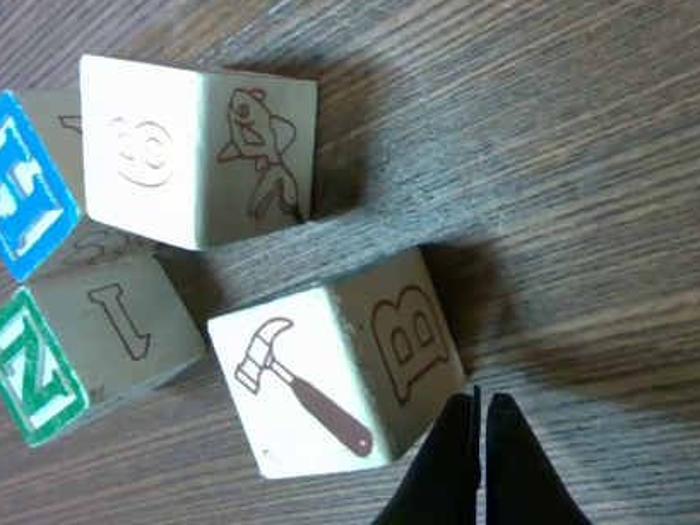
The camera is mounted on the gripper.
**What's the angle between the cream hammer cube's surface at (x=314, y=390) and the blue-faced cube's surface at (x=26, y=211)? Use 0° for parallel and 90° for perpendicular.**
2°

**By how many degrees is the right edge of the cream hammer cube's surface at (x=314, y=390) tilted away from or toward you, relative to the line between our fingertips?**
Toward by 20°

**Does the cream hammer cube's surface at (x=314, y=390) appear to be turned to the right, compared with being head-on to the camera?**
Nope

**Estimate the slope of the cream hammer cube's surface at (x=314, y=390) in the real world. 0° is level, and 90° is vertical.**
2°

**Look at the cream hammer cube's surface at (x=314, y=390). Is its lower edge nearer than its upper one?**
Nope

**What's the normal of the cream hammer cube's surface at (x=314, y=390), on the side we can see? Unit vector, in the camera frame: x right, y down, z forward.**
[-0.56, 0.23, -0.80]

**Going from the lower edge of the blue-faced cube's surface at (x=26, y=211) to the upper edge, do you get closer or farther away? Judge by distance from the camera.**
Closer

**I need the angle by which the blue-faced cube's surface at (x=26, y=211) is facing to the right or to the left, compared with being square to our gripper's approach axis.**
Left by 23°

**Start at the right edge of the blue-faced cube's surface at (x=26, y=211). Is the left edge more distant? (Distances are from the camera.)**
Yep

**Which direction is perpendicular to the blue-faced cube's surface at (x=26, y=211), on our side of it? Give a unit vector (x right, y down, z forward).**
[-0.58, 0.24, -0.78]

